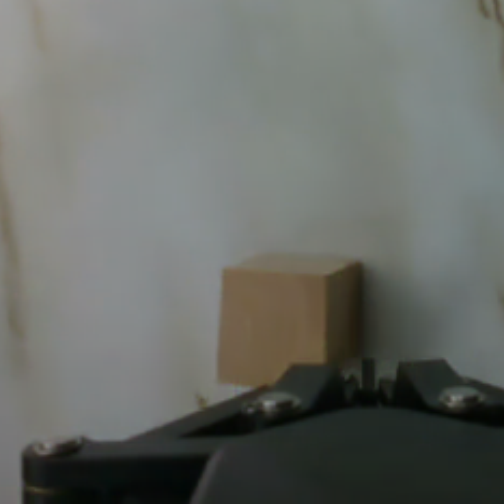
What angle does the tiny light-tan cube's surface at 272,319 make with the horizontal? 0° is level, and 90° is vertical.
4 degrees
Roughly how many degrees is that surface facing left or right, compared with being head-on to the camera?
left by 21 degrees
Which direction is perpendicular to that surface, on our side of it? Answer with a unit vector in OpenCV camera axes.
[-0.38, 0.01, -0.93]
